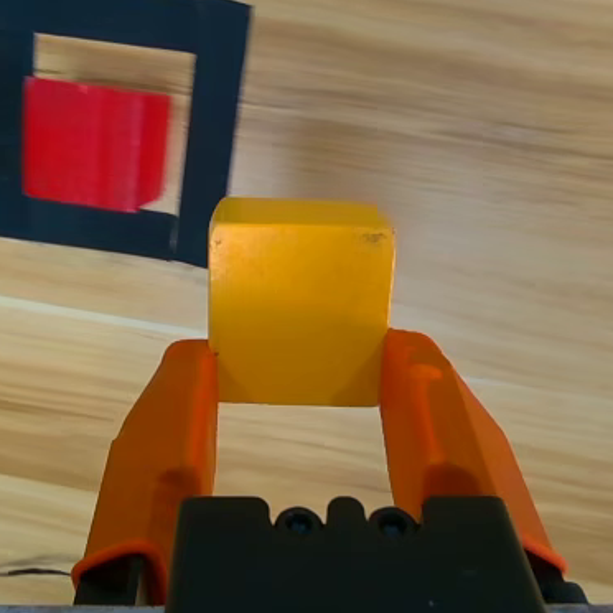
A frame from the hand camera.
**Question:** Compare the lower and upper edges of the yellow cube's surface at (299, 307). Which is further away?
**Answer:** The lower edge.

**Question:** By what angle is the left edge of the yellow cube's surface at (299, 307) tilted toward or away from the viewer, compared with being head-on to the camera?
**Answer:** Toward the viewer by 3°.

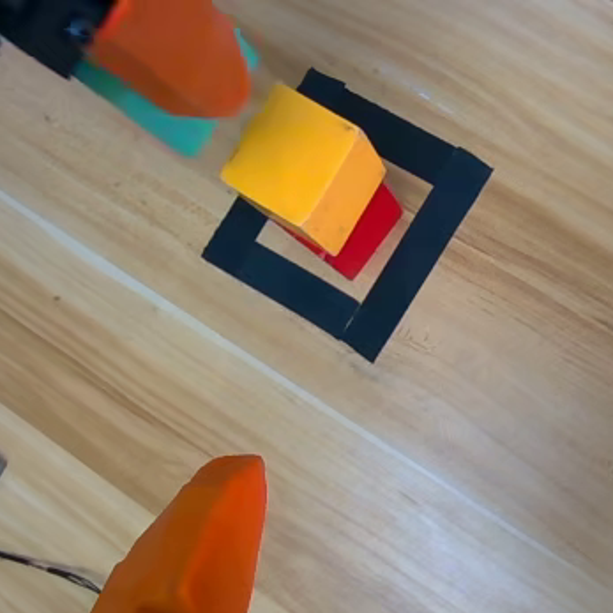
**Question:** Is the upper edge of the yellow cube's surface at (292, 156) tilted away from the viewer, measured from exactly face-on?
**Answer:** Yes.

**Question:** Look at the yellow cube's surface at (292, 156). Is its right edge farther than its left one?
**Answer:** No.

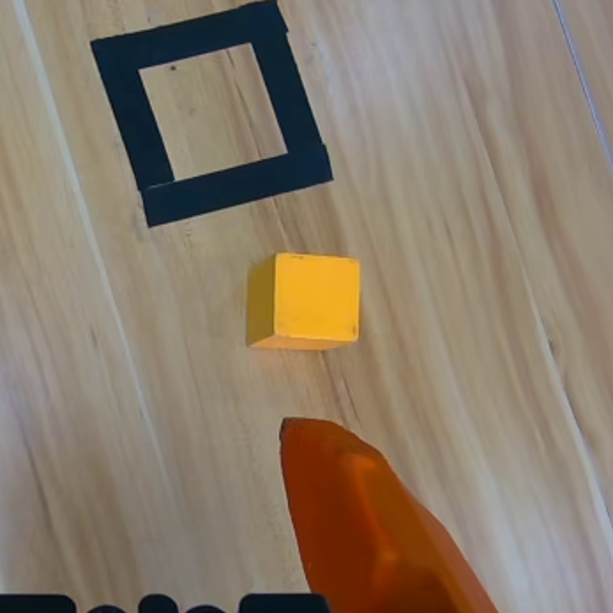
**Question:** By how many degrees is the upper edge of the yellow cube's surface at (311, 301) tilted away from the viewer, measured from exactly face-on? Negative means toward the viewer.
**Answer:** 12

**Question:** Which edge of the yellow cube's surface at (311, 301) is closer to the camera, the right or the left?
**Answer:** The left edge.

